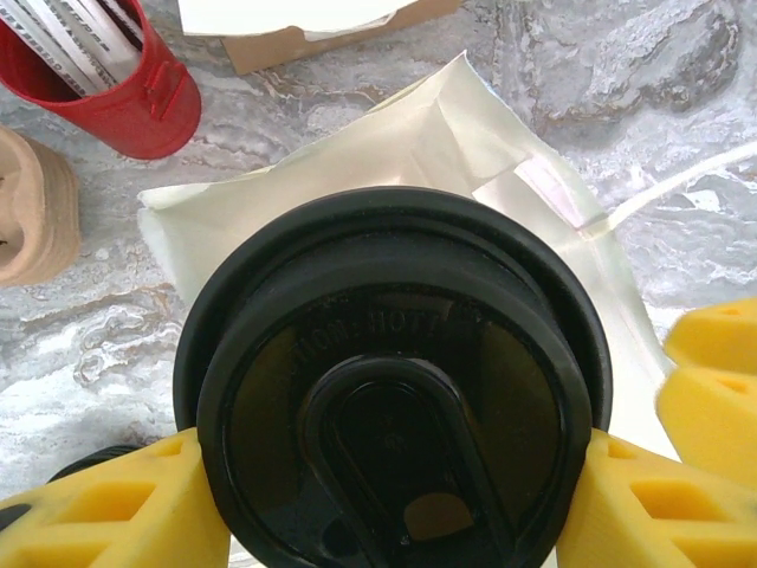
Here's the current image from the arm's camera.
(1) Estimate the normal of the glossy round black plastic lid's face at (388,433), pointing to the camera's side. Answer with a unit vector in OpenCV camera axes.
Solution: x=-0.01, y=0.26, z=-0.97
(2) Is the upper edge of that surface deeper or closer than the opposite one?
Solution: closer
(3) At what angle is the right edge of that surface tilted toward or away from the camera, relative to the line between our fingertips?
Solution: 1 degree away from the camera
